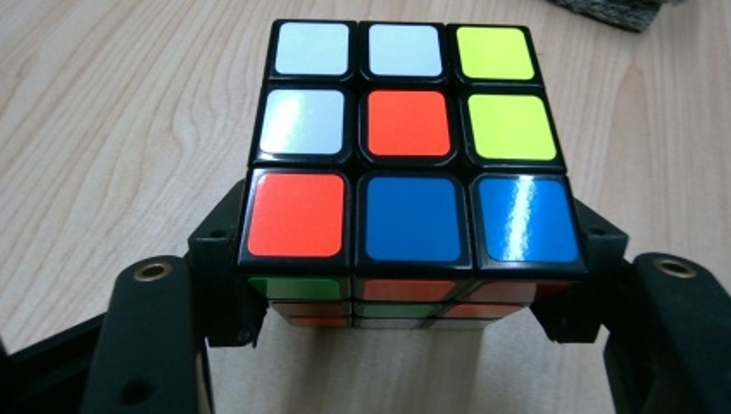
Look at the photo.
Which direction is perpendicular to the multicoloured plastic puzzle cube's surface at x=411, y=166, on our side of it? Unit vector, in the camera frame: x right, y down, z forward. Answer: x=0.00, y=-0.45, z=-0.90
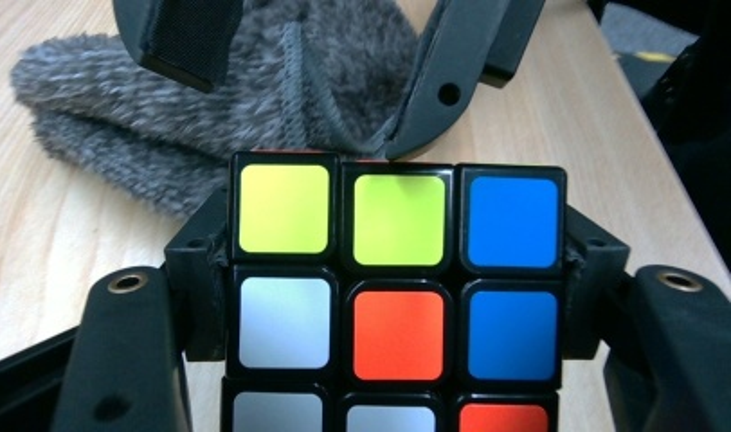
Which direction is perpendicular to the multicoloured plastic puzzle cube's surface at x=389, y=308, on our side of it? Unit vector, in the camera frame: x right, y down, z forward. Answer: x=0.05, y=-0.08, z=-1.00
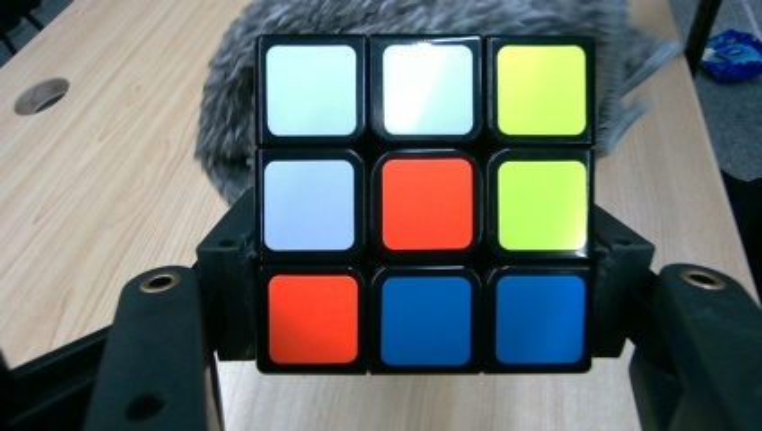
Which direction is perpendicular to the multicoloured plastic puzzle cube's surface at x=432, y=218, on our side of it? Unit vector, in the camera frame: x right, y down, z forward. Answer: x=0.00, y=0.06, z=-1.00
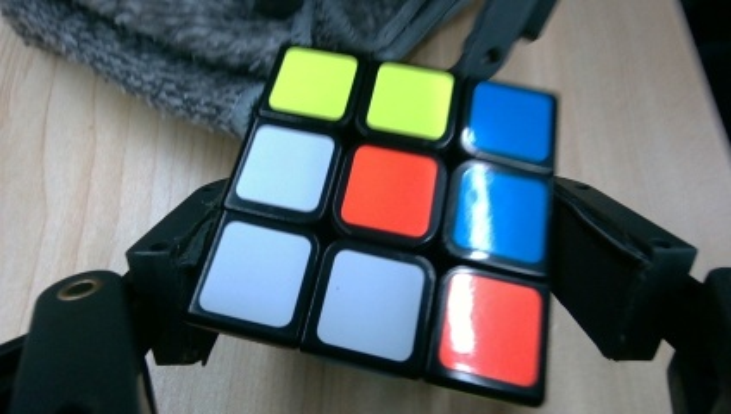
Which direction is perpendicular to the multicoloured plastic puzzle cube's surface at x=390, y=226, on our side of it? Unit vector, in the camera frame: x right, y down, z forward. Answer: x=0.01, y=-0.33, z=-0.94
